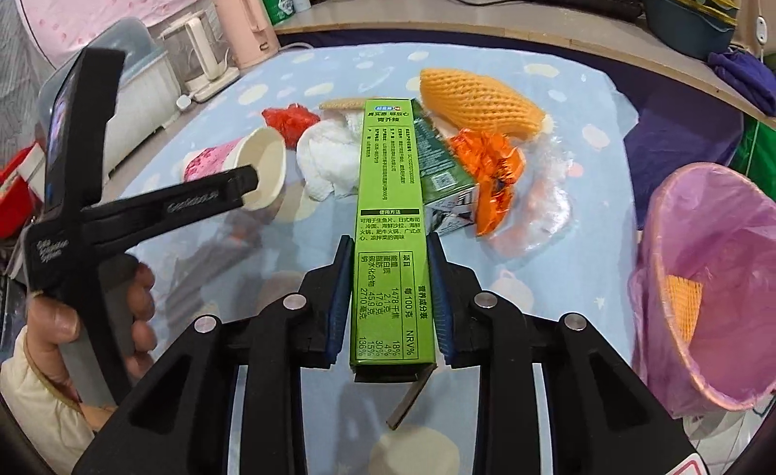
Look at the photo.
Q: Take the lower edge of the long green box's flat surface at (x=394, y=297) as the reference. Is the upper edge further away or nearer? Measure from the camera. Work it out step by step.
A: Normal (right, down, forward): x=0.02, y=-0.47, z=-0.88
Result: Further away
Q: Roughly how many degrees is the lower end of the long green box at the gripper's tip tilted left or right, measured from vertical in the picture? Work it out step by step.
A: Ends: lower (x=391, y=381); upper (x=388, y=99)
Result: 1° right
